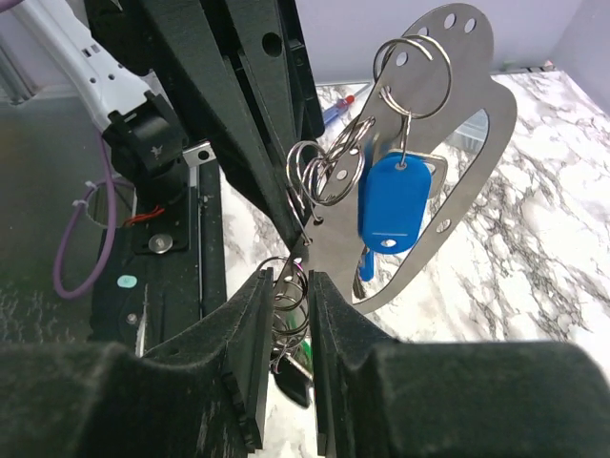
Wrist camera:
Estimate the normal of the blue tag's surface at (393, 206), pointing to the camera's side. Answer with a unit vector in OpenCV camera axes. (-0.15, 0.45, -0.88)
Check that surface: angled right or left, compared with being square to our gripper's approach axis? Left.
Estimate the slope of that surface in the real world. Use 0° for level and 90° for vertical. 63 degrees.
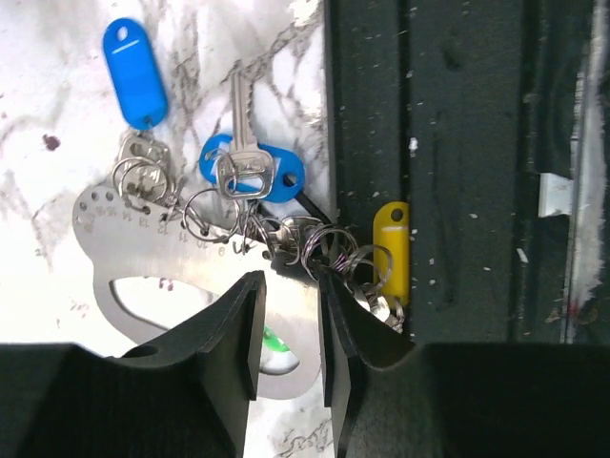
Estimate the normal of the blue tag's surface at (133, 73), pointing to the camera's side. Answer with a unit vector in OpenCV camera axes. (-0.20, 0.12, -0.97)
